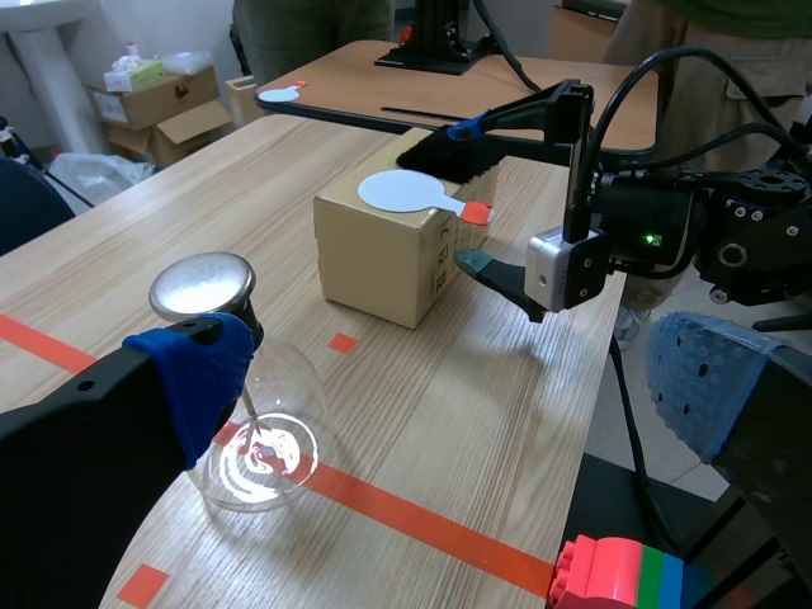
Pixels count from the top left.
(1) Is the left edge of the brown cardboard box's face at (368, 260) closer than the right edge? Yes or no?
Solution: No.
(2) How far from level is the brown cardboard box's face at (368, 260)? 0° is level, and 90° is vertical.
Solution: 88°.
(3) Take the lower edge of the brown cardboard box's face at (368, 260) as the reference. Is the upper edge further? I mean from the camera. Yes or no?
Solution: No.
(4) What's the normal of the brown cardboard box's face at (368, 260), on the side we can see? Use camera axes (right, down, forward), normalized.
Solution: (-0.46, 0.56, -0.69)
